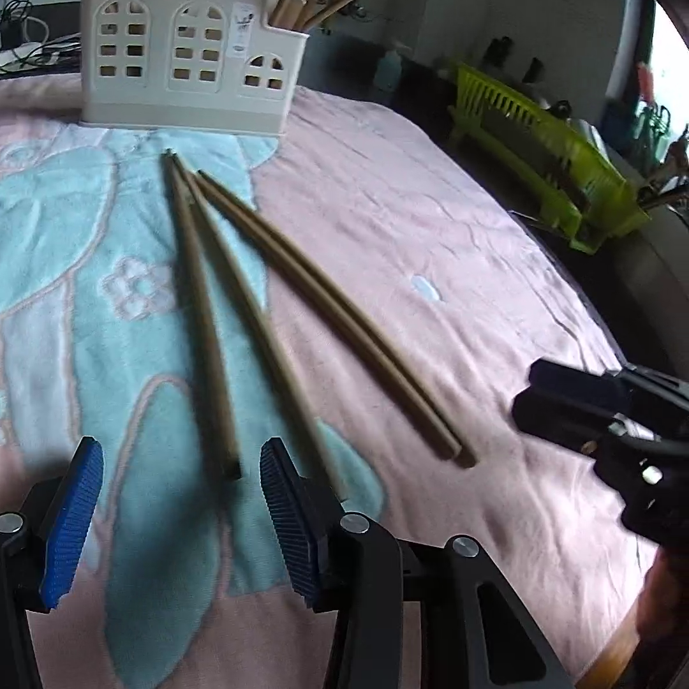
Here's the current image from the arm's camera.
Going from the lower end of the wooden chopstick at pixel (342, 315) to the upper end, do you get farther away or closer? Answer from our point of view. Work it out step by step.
Ends: upper (196, 175); lower (468, 470)
Axis, lower to upper (right, down, forward): x=-0.65, y=-0.72, z=0.24
Result: farther away
